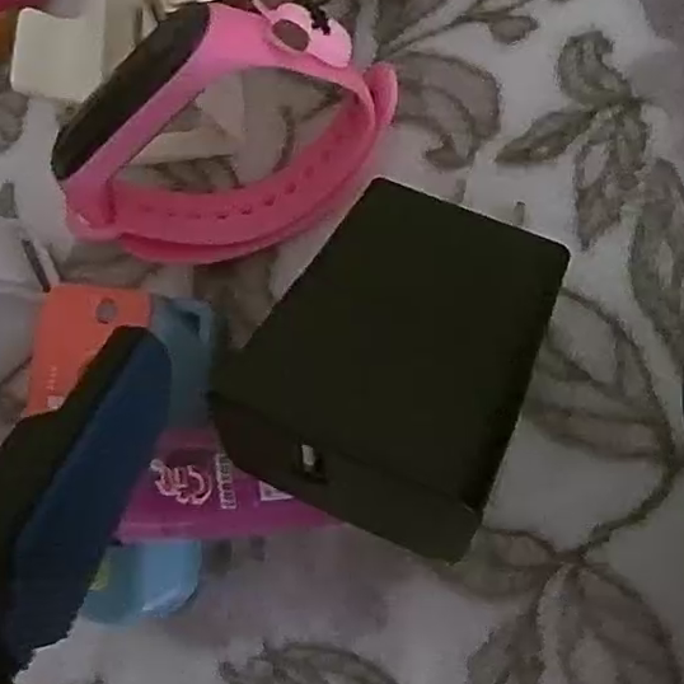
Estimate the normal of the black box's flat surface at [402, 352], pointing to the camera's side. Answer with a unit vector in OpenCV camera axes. (-0.04, -0.54, -0.84)
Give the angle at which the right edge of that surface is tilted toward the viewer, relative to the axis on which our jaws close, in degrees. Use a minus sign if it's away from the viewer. -2
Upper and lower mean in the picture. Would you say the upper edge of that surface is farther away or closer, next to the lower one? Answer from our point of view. Farther away
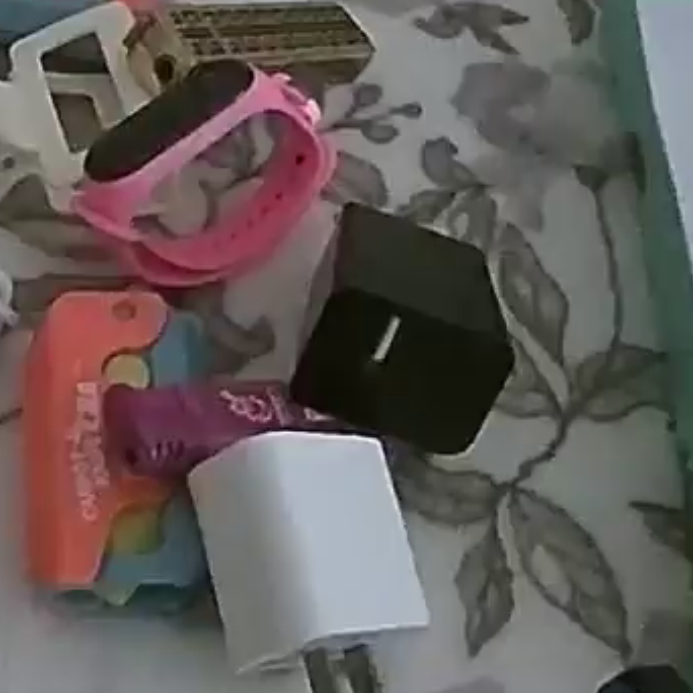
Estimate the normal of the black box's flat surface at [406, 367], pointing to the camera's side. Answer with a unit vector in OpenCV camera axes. (-0.01, 0.45, -0.89)
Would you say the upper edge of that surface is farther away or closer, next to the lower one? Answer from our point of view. Closer
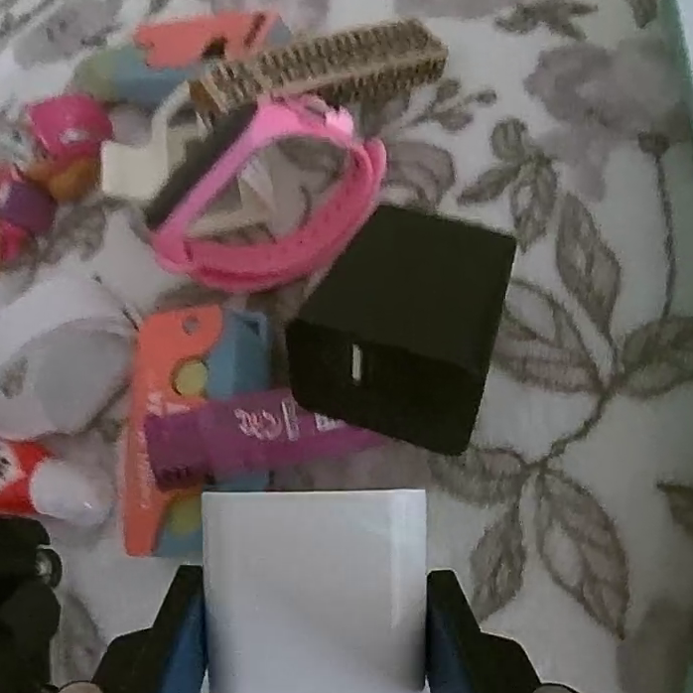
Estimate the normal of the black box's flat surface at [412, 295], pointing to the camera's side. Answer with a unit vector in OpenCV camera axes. (0.00, -0.70, -0.72)
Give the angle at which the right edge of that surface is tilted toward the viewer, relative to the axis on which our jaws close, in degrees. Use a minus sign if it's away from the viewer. 3
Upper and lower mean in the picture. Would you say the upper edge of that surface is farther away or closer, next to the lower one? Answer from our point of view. Farther away
